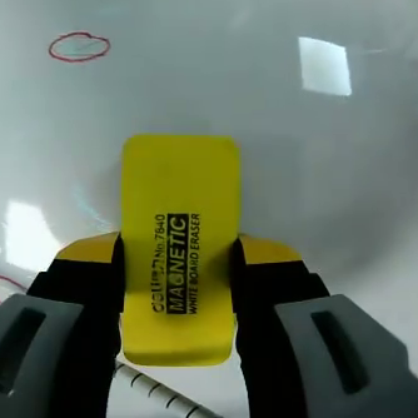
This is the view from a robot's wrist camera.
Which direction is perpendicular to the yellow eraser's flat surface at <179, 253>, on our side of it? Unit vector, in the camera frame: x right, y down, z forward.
(0.17, 0.05, -0.98)
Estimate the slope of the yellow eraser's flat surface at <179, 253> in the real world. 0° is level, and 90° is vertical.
2°
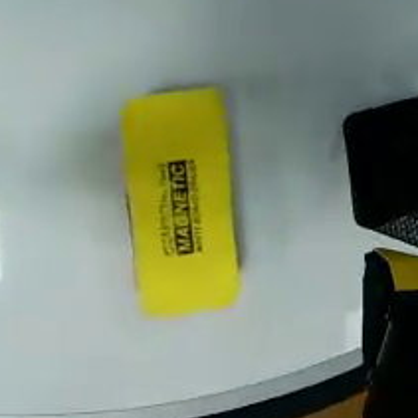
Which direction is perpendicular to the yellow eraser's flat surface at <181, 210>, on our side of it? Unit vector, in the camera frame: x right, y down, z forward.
(0.21, 0.20, -0.96)
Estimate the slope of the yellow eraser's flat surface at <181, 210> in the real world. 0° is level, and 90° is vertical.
3°
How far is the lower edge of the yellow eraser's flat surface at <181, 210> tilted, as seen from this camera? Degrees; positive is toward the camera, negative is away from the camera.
-12
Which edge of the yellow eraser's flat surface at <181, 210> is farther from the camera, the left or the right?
right
